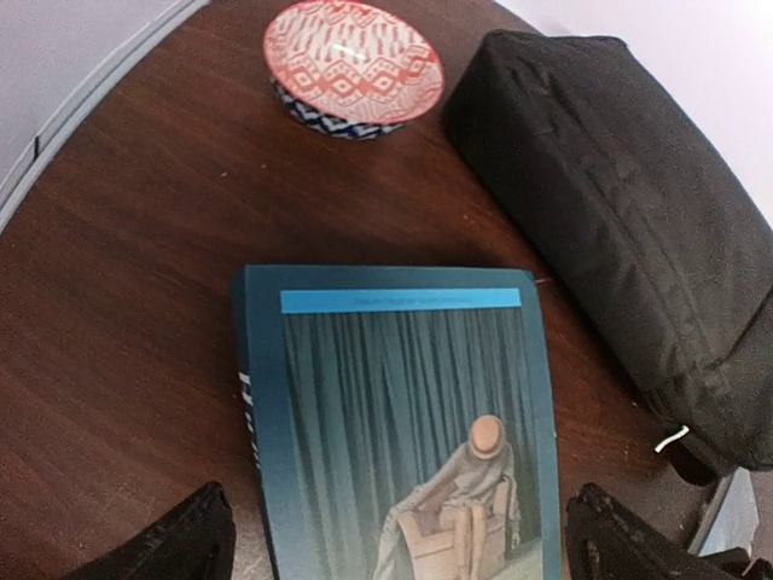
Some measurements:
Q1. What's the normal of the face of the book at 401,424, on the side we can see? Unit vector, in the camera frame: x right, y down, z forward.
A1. x=0.38, y=-0.25, z=-0.89

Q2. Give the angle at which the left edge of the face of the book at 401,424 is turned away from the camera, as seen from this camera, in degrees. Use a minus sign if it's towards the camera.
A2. -25

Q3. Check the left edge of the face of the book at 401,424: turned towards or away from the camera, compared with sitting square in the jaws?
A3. Towards the camera

